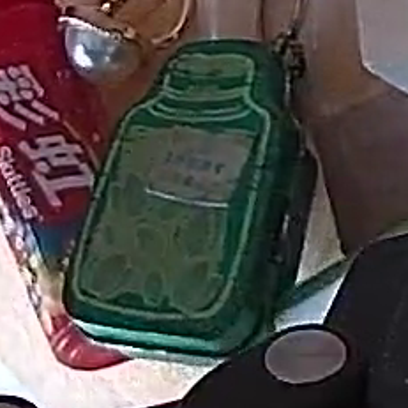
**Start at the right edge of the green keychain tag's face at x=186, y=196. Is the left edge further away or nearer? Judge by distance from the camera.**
further away

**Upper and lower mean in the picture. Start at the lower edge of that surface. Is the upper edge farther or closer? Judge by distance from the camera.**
farther

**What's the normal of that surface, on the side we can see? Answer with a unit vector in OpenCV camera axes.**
x=-0.49, y=-0.45, z=-0.75

